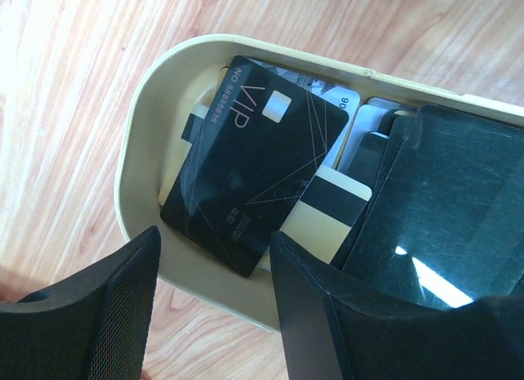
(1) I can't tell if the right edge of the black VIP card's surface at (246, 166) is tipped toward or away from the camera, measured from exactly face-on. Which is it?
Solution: Toward the camera
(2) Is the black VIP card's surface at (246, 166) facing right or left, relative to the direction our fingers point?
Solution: Left
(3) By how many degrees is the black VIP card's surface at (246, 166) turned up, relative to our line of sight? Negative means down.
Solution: -7
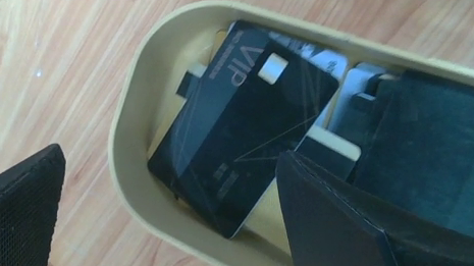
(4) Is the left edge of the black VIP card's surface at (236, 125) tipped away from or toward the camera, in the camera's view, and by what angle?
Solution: 18 degrees away from the camera
